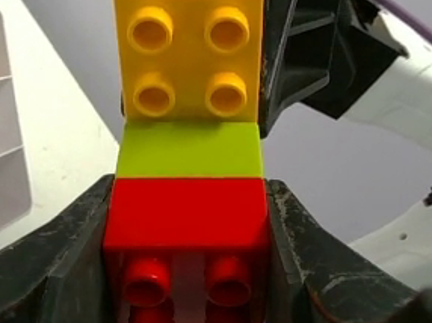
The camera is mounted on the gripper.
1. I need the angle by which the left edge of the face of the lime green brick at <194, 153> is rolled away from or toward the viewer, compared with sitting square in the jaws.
1° away
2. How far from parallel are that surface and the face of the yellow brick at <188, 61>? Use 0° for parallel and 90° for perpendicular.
85°
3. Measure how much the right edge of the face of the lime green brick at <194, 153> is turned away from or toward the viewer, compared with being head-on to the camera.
4° toward
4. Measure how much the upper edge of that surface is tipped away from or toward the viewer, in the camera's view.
48° away
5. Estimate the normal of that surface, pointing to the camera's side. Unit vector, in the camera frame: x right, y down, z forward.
[-0.03, -0.73, -0.68]
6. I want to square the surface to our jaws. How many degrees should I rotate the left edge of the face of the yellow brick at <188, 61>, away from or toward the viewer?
0°
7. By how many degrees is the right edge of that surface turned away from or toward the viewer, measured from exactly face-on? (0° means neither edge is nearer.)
3° toward
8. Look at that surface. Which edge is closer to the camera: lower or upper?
upper
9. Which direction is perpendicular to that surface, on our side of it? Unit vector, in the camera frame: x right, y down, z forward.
[-0.01, 0.61, -0.79]
